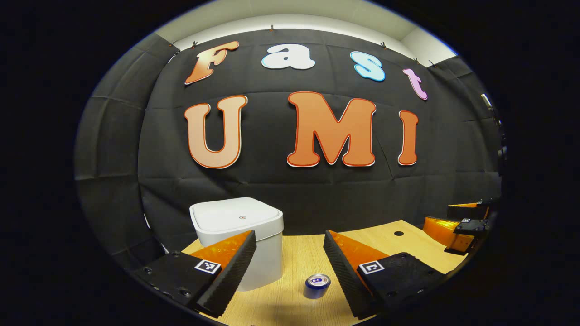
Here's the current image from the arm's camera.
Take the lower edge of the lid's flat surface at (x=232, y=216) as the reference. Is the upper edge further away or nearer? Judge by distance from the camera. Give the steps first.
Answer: Normal (right, down, forward): [0.00, -1.00, -0.01]
Result: further away
